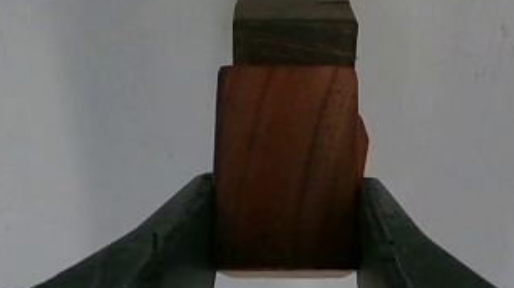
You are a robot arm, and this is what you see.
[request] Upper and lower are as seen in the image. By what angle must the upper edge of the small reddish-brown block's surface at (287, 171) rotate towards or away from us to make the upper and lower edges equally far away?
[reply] turn it 1 deg towards us
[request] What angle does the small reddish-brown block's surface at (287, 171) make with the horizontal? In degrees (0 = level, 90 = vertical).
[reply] 34 deg
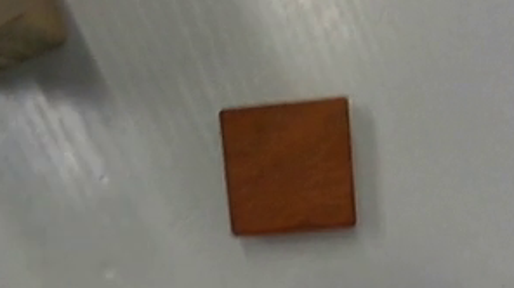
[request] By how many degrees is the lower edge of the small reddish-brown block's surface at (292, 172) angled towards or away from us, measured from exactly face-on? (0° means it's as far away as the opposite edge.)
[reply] 3 deg away
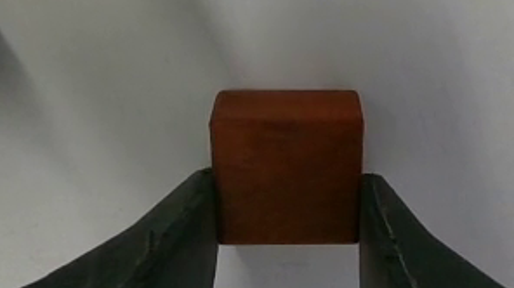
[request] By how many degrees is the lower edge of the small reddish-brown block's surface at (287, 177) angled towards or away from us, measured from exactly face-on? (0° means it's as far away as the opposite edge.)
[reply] 29 deg away
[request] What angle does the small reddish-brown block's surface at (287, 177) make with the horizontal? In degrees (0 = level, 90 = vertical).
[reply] 3 deg
